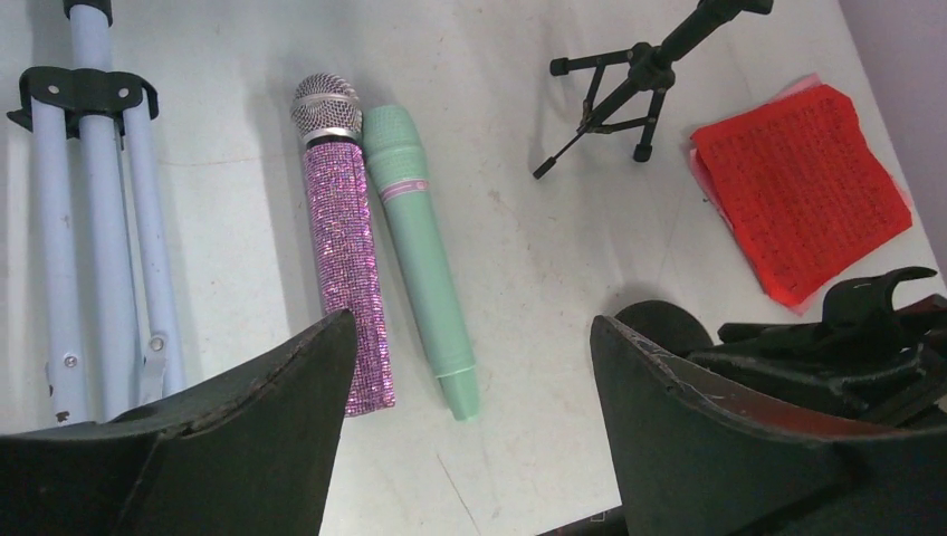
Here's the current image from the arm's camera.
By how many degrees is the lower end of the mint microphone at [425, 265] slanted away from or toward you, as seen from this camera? toward by 6°
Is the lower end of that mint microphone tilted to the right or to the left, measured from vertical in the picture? right
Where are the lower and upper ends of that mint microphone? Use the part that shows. [468, 419] and [381, 107]
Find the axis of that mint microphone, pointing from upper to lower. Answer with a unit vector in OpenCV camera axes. (0.28, 0.96, -0.07)
